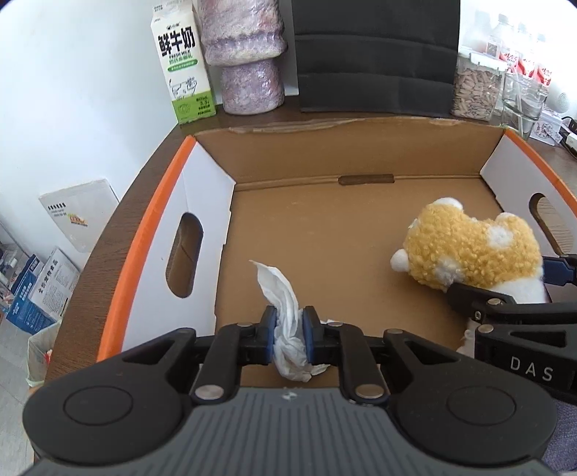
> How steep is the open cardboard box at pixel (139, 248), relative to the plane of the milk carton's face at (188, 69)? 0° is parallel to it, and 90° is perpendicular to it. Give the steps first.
Ends: upper (191, 136); lower (107, 366)
Axis, lower to upper (right, down, forward): x=-0.04, y=-0.74, z=0.67
Other normal: x=0.20, y=0.70, z=-0.68
Result: 80 deg
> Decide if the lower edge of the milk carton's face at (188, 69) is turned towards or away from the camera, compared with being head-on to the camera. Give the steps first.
Normal (right, down, forward): x=0.20, y=0.70, z=-0.68
Result: away
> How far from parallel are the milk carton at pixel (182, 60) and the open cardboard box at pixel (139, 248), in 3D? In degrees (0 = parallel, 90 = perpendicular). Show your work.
Ends: upper (169, 1); lower (197, 120)
Axis, lower to upper (right, down, forward): x=-0.10, y=-0.68, z=-0.73
Other ends: upper (191, 136); lower (107, 366)
Other axis, lower to upper: x=-0.04, y=-0.74, z=0.67
Result: 89 deg
